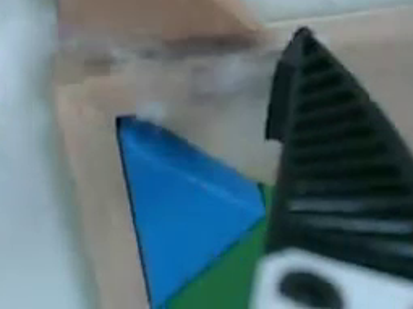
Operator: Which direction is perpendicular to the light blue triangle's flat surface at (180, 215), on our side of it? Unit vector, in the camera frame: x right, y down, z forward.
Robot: x=0.13, y=0.66, z=-0.74
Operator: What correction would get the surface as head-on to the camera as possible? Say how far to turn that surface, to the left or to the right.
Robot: Turn it 7° left.
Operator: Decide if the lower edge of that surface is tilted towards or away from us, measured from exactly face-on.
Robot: Away.
